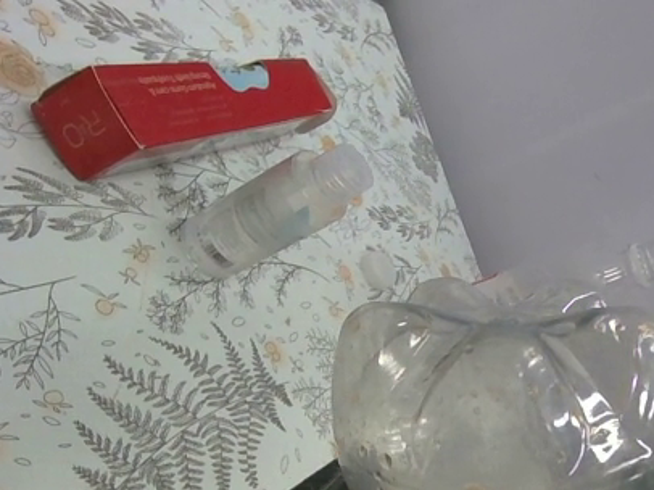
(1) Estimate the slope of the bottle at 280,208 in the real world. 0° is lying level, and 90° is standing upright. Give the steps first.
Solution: Ends: right 365,160; left 192,257
Axis, left to right (right, down, forward): (0.76, -0.41, -0.50)
Up: (0.73, -0.39, -0.56)
Result: 86 degrees.
